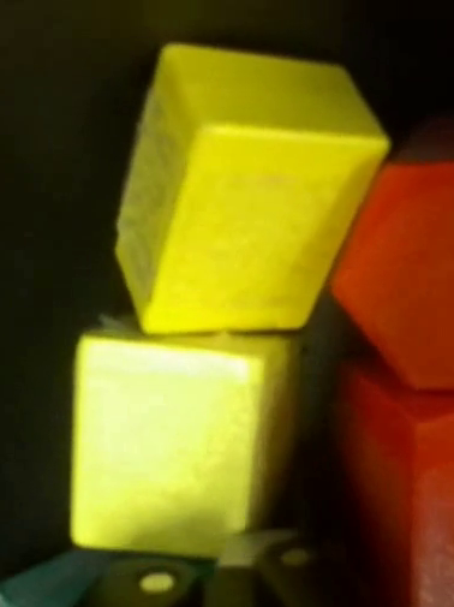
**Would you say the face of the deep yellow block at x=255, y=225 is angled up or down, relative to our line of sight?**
Down.

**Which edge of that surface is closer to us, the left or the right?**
The left edge.

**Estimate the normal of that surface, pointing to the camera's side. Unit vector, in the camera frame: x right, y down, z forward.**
(0.18, 0.67, -0.72)

